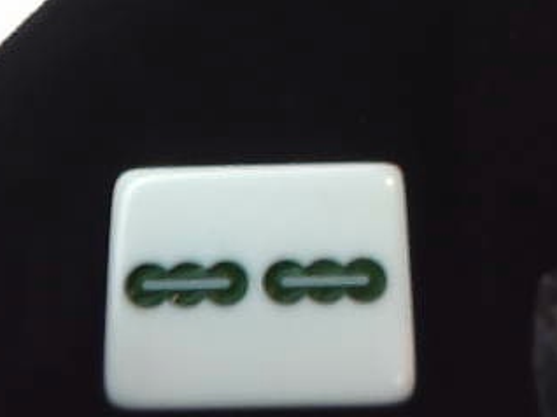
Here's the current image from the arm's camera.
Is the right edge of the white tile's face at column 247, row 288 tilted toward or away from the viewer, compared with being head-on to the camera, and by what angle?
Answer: toward the viewer by 5 deg
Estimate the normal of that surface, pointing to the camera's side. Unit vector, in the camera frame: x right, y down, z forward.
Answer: x=-0.06, y=0.03, z=-1.00
